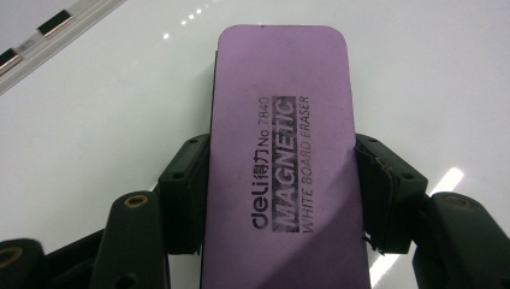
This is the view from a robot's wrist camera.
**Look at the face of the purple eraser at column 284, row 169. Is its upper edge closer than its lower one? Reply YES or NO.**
NO

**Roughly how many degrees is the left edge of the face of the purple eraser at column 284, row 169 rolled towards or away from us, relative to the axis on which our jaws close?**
Towards by 1°

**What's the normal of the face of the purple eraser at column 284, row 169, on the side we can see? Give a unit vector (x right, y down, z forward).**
[0.01, -0.29, -0.96]

